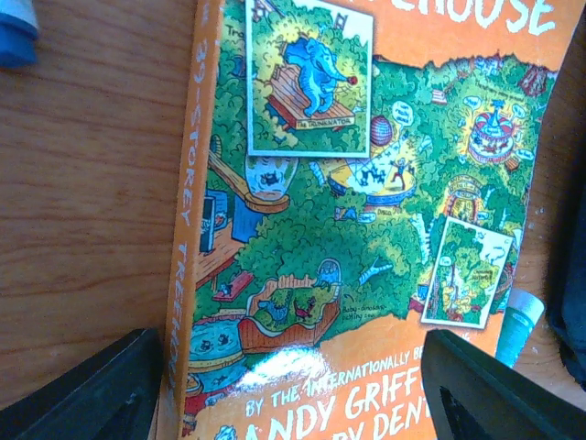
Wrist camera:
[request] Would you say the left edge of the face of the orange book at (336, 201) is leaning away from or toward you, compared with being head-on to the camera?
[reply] toward me
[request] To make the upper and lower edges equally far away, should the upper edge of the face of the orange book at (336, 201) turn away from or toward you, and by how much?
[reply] turn it 6 degrees away from me
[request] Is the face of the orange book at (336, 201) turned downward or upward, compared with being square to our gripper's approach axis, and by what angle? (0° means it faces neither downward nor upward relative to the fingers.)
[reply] 16 degrees upward
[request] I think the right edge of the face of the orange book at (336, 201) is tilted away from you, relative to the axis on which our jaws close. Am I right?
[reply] yes
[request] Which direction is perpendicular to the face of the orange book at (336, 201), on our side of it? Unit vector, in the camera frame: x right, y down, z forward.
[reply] (0.47, 0.13, -0.87)
